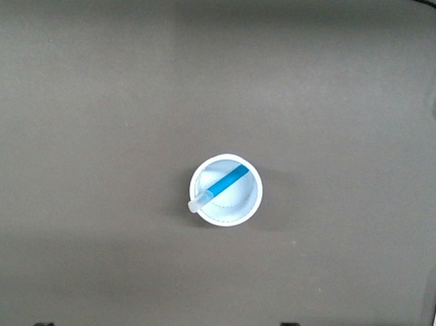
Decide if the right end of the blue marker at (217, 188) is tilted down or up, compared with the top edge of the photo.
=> up
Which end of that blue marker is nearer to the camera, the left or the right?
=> the left end
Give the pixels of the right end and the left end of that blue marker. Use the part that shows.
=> (246, 166) and (189, 209)
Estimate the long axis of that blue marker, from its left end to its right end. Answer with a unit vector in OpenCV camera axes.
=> x=0.55, y=-0.37, z=0.75
